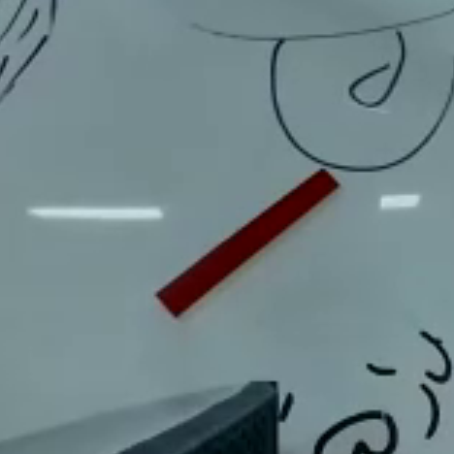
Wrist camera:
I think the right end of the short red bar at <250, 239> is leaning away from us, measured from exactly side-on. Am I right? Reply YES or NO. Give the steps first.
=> Ends: right <332, 176>; left <165, 306>
Axis, left to right (right, down, forward): (0.77, -0.57, 0.28)
Result: YES
